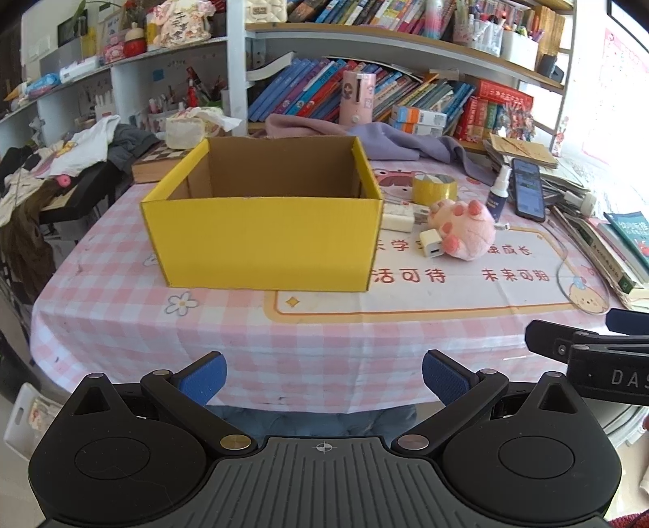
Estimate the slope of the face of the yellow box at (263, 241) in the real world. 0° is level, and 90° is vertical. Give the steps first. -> Normal (right, down, forward): (0.02, 0.66, -0.76)
Up: (0.05, -0.76, -0.64)
Result: 89°
